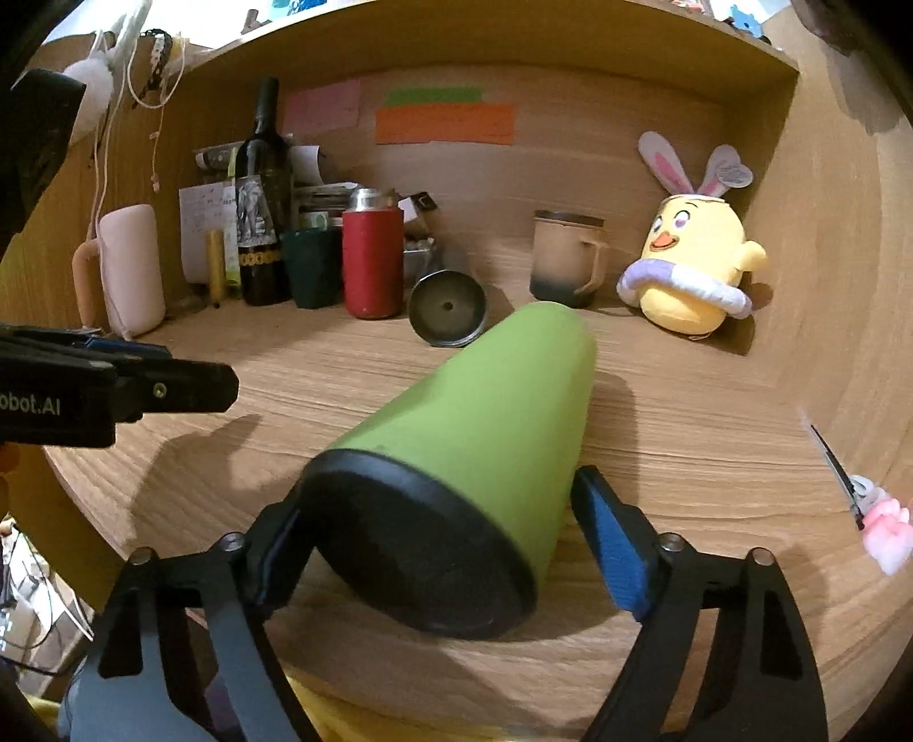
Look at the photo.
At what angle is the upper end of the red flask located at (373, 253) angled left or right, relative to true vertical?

Left by 2 degrees.

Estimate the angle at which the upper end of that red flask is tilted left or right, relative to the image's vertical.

Left by 3 degrees.

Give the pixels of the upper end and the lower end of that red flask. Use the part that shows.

(371, 187) and (377, 318)

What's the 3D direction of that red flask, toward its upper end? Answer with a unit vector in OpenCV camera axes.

[0.01, -0.89, -0.45]

